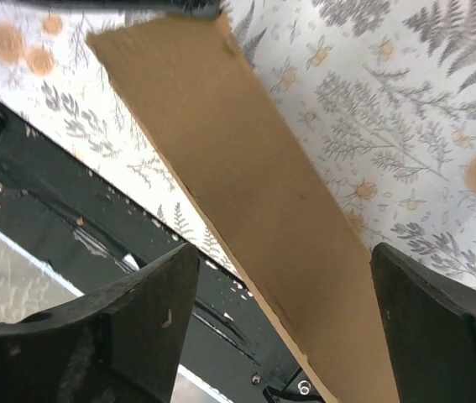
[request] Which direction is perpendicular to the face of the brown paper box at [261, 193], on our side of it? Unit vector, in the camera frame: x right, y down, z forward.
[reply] x=0.33, y=-0.24, z=-0.91
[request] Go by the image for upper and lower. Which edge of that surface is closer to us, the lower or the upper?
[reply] Lower.
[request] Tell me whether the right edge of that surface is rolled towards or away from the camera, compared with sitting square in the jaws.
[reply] Away.
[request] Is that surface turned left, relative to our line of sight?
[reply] No.
